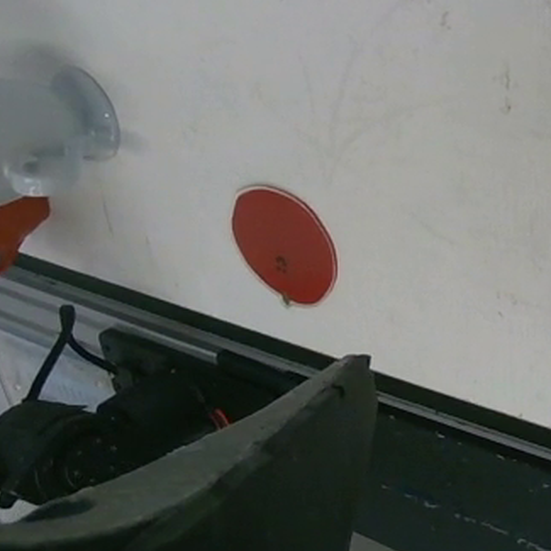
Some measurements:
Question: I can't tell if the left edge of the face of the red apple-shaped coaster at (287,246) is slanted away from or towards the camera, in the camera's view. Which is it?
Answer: away from the camera

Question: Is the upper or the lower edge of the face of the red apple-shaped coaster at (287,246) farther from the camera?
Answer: the lower edge

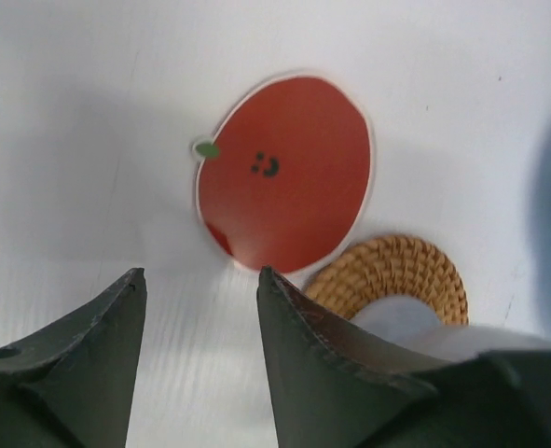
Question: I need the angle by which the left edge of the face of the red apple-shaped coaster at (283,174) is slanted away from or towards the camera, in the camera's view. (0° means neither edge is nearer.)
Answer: towards the camera by 27 deg

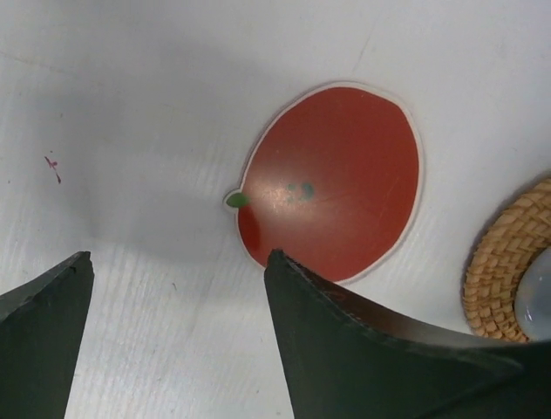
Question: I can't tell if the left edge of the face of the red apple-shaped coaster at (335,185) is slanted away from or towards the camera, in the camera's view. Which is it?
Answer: towards the camera

